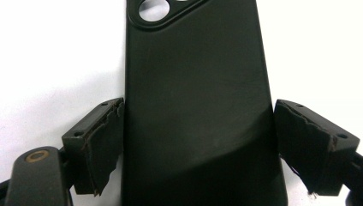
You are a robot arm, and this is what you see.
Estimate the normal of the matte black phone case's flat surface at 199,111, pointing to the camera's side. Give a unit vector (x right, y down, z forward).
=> (-0.05, -0.21, -0.98)
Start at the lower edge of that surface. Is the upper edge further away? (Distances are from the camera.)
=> yep
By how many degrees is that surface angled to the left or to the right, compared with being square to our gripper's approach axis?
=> 4 degrees to the left
